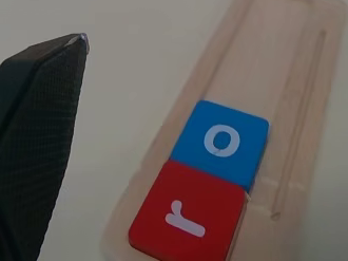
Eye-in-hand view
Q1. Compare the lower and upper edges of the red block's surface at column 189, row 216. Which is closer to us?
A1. lower

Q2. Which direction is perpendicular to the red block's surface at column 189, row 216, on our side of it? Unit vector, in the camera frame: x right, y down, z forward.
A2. [-0.04, -0.56, -0.83]

